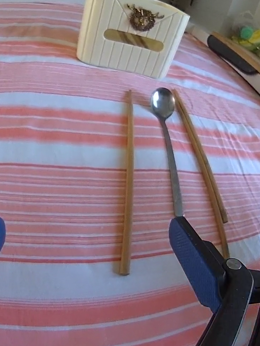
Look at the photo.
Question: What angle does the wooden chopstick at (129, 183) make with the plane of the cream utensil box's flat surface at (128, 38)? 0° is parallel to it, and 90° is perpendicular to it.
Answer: 82°

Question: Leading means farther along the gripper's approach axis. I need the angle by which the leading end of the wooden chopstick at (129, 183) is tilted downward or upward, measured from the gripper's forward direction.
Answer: upward by 34°

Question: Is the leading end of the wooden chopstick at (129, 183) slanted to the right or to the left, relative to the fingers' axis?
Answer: to the right

